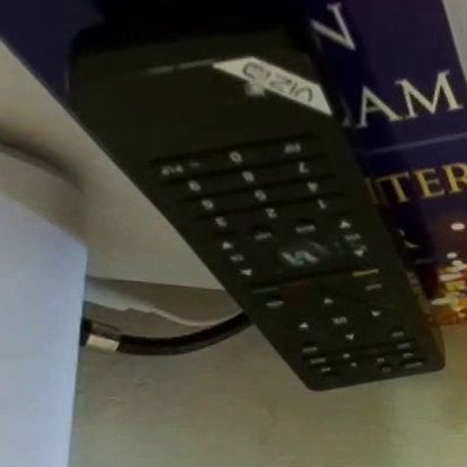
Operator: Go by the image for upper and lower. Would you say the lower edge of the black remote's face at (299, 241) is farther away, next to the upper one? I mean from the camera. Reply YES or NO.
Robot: YES
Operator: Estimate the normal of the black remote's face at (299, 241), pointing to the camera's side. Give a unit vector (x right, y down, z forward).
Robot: x=-0.04, y=0.80, z=-0.59
